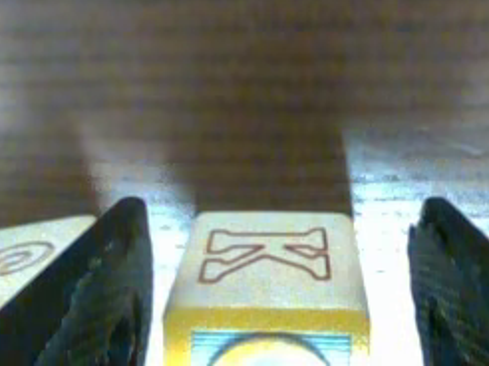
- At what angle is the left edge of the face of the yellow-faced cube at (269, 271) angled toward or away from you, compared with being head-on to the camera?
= 0 deg
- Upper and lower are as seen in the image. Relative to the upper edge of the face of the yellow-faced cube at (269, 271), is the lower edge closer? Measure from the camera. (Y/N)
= Y
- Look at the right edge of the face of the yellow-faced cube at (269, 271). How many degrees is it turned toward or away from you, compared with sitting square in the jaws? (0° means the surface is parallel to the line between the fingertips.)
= 0 deg
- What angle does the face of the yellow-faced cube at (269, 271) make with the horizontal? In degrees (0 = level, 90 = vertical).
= 87 deg
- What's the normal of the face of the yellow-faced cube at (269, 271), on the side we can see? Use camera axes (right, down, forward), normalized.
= (-0.01, -0.90, -0.43)
